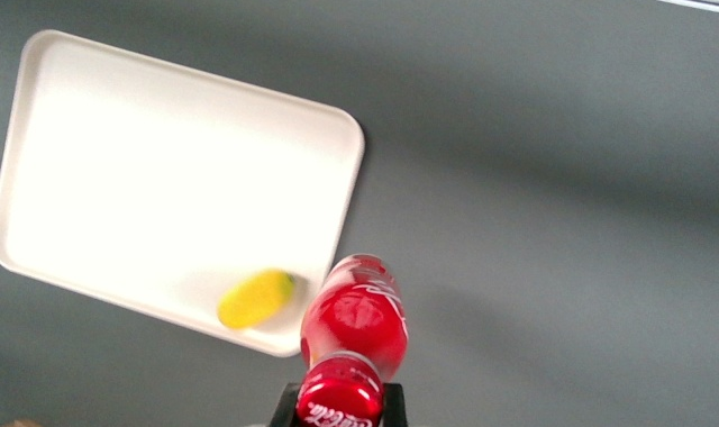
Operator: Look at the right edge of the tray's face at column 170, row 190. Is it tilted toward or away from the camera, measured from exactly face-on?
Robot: toward the camera
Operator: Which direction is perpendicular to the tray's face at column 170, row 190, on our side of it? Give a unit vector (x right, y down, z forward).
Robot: [-0.09, -0.01, -1.00]
